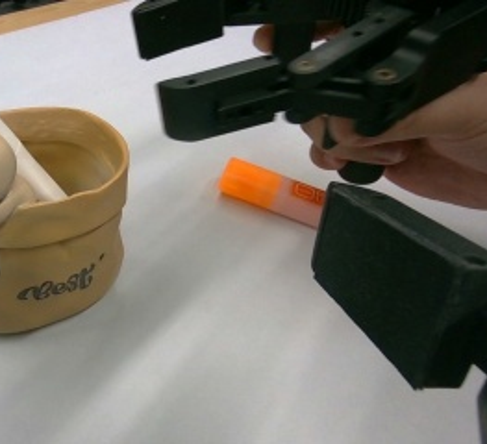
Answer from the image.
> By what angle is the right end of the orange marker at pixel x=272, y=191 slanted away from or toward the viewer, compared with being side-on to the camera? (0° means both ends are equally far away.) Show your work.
Ends: right x=324, y=210; left x=223, y=174
Axis, left to right (right, down, forward): x=0.93, y=0.37, z=0.05
Result: away from the viewer by 5 deg
